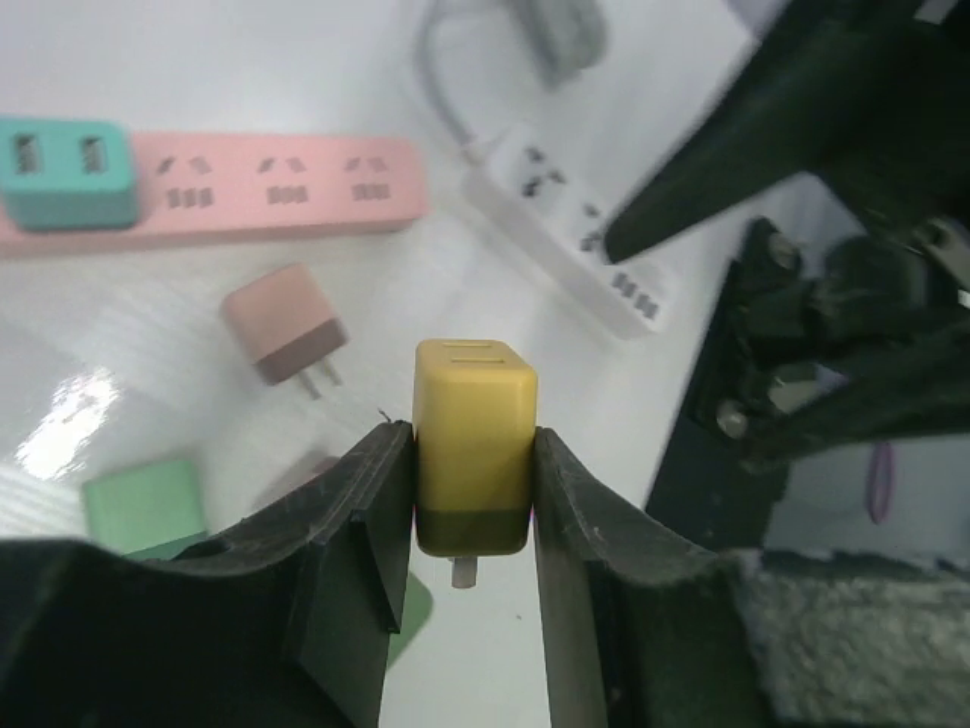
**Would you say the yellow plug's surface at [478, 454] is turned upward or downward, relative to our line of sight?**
Downward

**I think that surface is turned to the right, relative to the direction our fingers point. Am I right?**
Yes

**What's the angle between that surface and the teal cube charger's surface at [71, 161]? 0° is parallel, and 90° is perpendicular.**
29°

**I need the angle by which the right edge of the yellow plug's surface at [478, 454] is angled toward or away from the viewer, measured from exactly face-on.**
5° away from the viewer

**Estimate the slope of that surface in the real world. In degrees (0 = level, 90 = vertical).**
29°

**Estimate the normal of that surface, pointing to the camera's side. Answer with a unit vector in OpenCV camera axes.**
(0.09, 0.16, -0.98)

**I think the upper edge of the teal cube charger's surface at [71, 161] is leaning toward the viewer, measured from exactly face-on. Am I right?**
No

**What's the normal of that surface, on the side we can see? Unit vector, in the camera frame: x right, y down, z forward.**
(0.50, -0.10, -0.86)

